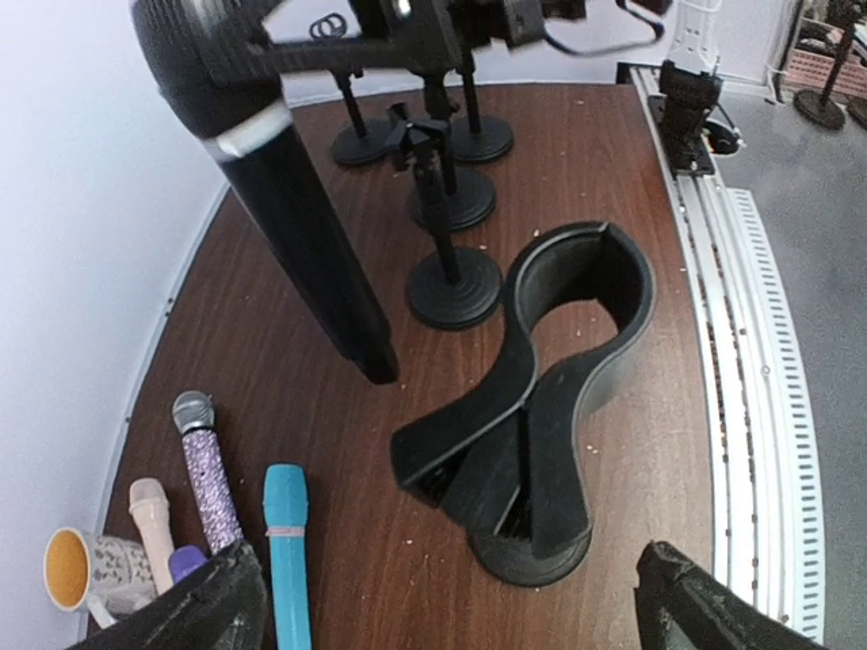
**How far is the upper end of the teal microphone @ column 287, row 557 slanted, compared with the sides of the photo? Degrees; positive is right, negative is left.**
-4

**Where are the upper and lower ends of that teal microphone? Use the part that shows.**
column 284, row 464 and column 295, row 649

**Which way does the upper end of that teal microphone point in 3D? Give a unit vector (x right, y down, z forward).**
x=-0.09, y=-0.90, z=0.44

